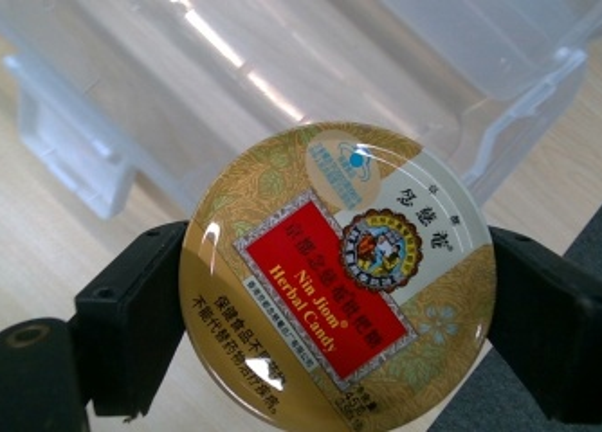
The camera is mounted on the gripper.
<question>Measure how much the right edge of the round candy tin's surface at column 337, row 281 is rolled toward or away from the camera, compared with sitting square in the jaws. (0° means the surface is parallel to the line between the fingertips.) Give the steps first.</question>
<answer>Normal (right, down, forward): x=0.04, y=0.00, z=-1.00
Line between the fingertips: x=1.00, y=0.01, z=0.03
Result: 0°</answer>
